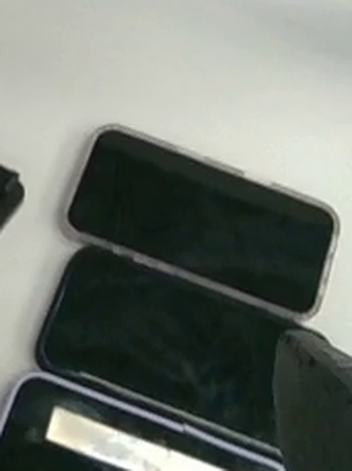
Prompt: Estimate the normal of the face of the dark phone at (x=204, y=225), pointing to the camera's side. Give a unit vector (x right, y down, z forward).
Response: (0.24, -0.39, -0.89)

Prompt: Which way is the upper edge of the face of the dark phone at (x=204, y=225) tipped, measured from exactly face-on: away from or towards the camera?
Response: away

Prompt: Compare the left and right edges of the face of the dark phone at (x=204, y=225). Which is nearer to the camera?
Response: left

